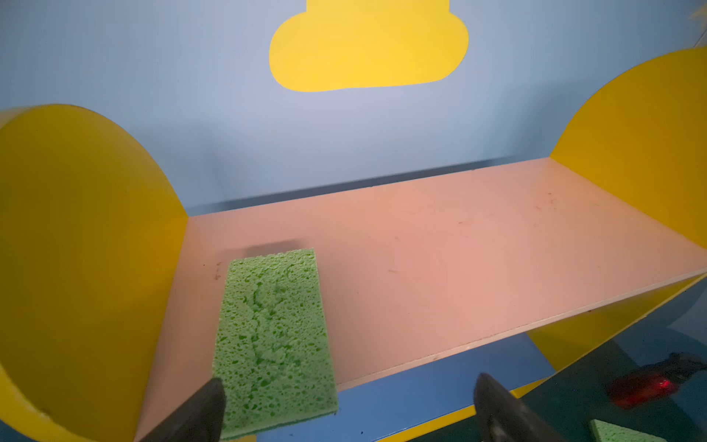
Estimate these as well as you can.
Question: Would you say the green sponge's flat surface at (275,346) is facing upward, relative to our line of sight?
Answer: Yes.

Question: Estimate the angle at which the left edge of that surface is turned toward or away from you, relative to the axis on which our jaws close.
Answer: 2° toward.

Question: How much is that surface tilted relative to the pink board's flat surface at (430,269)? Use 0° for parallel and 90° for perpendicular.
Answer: 2°.

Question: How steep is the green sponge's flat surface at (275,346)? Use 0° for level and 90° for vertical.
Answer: 2°.

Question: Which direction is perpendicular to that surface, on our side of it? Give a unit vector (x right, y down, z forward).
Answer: [0.06, -0.76, -0.65]

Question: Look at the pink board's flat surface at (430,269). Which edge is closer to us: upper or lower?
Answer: Lower.

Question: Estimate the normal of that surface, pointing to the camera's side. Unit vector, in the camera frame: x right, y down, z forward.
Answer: [0.02, -0.75, -0.66]

